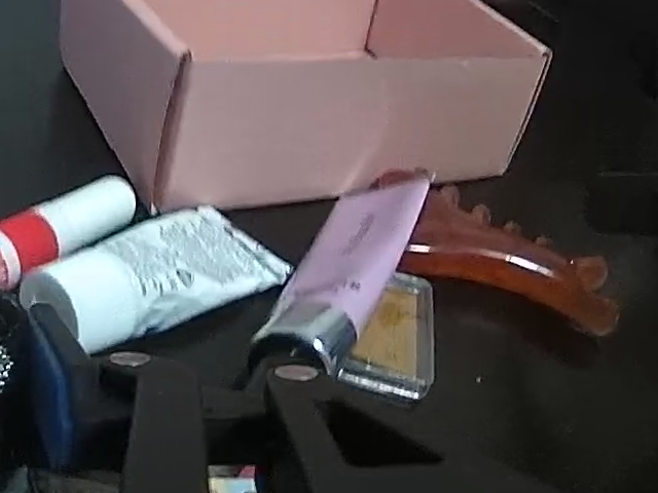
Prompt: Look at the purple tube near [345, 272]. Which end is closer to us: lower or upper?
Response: the lower end

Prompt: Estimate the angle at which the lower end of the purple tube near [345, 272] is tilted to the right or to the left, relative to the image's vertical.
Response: to the left by 34°

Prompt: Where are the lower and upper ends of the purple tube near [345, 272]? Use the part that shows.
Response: [271, 375] and [413, 165]

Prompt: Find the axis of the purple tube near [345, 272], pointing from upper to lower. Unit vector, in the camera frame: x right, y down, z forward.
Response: [-0.33, 0.42, -0.85]

